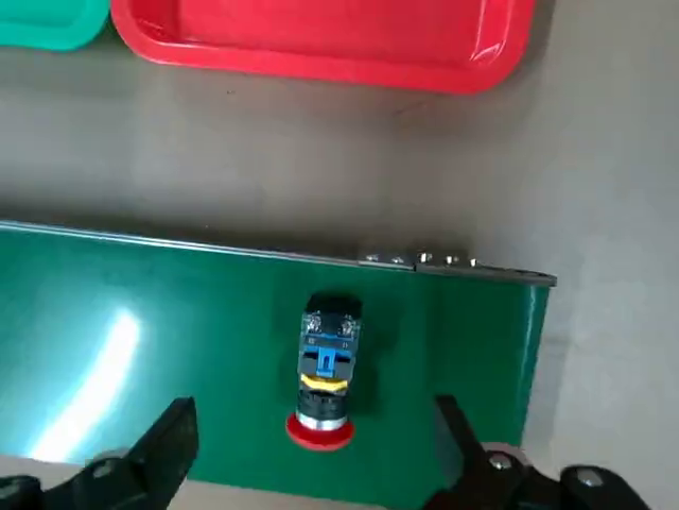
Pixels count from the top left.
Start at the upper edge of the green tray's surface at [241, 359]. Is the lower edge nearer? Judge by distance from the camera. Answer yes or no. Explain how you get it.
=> Normal (right, down, forward): (-0.06, 0.13, -0.99)
Result: no
